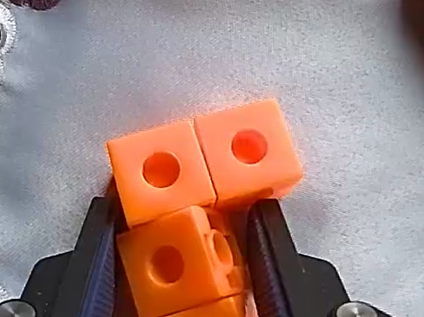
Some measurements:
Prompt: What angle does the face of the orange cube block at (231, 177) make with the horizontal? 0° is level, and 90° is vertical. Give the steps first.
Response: Normal (right, down, forward): x=0.14, y=-0.22, z=-0.97
Up: x=0.12, y=-0.20, z=-0.97
Result: 2°

